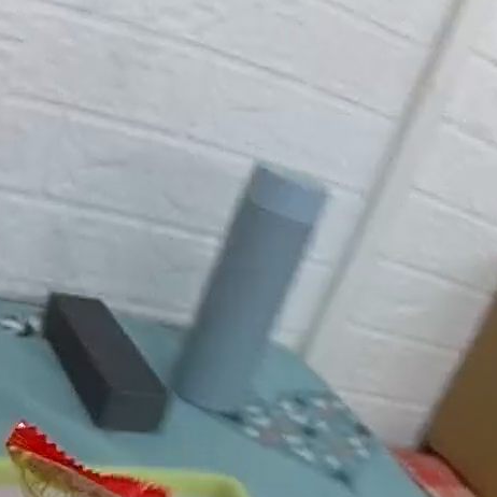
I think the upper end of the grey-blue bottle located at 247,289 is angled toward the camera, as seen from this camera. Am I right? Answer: yep
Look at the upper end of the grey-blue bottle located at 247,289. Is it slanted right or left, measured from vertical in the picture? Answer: right
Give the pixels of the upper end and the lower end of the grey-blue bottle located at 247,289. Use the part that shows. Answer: 294,172 and 200,406
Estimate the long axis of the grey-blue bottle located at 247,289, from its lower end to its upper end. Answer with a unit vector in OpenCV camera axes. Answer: x=0.36, y=-0.91, z=-0.22
